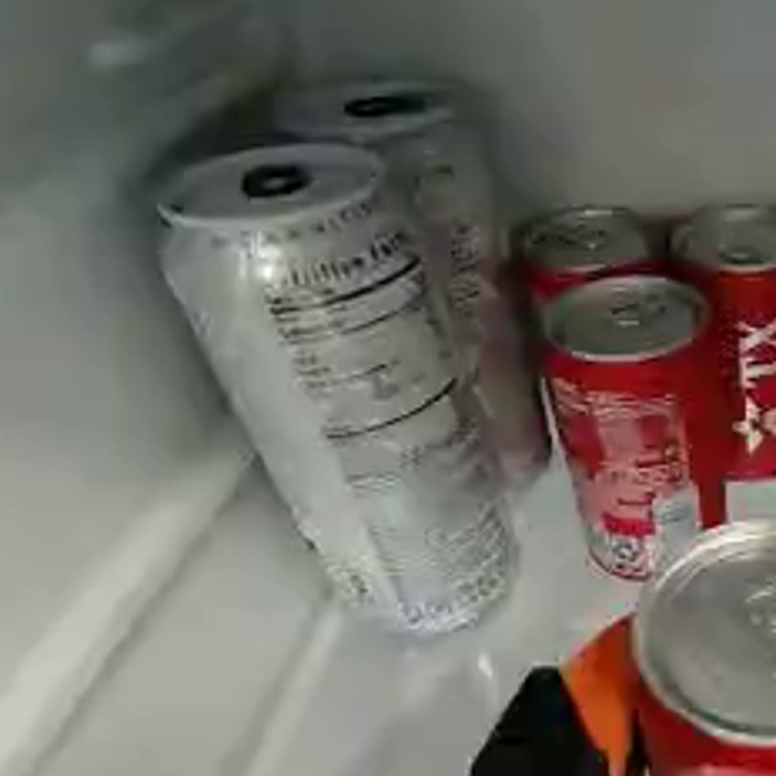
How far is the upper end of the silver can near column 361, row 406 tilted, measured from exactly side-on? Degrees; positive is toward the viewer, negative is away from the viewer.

30

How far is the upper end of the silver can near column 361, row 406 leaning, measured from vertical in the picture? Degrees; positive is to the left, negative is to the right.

25

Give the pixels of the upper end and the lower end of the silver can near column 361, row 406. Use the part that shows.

column 245, row 152 and column 462, row 623

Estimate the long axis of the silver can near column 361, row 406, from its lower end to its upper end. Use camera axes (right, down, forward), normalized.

x=-0.31, y=-0.83, z=-0.46

